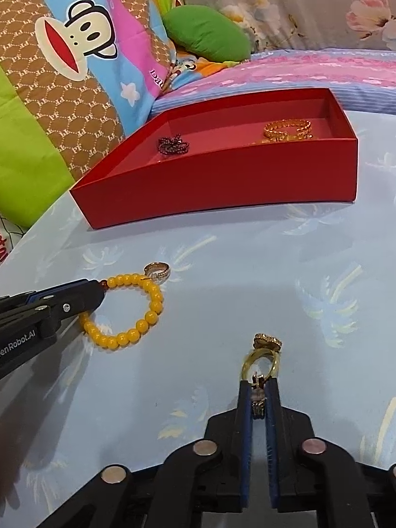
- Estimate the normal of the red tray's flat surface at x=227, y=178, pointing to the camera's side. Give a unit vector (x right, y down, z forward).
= (-0.23, 0.73, -0.64)
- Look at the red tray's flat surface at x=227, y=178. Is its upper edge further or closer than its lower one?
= Closer.
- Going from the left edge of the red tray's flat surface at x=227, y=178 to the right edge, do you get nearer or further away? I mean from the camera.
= Nearer.
